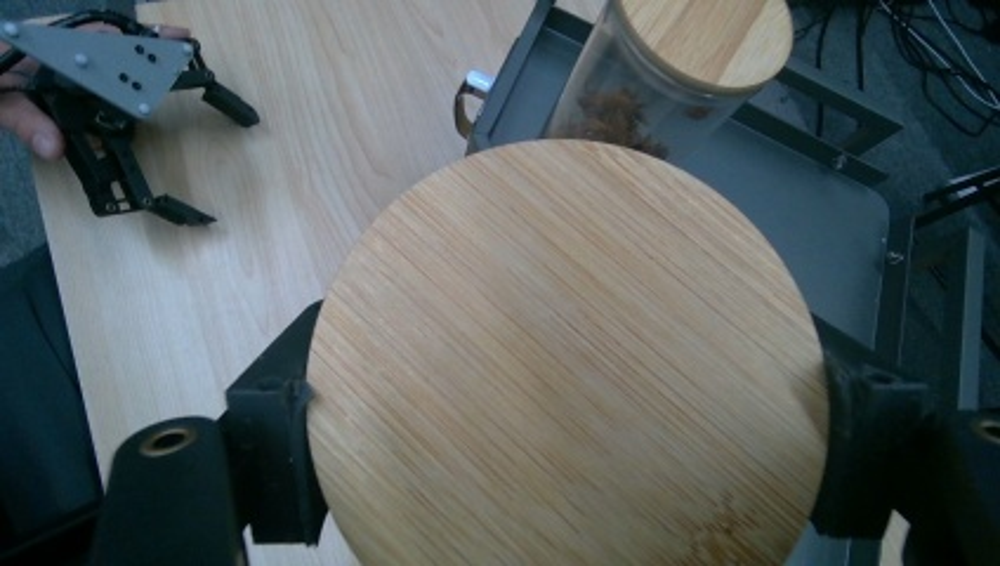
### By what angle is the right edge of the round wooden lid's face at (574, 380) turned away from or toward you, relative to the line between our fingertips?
0°

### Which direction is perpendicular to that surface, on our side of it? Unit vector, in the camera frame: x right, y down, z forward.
x=0.01, y=-0.12, z=-0.99

